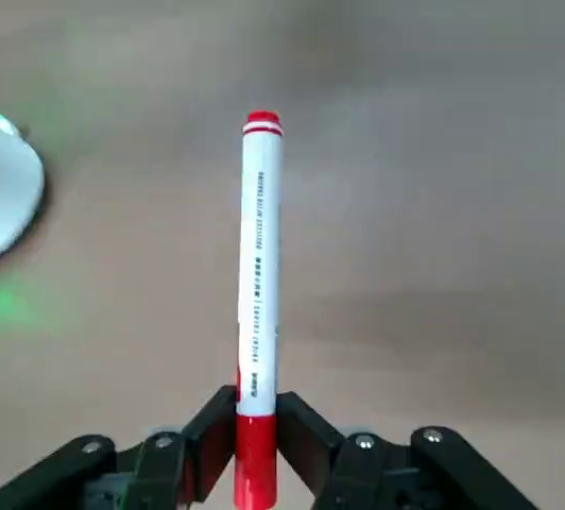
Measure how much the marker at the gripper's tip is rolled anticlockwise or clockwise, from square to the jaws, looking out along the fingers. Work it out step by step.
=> Ends: upper column 262, row 111; lower column 255, row 509
Axis, lower to upper (right, down, forward): (0.01, -0.99, 0.17)
Fingers: (0.01, -0.11, 0.99)
Result: 1 deg clockwise.
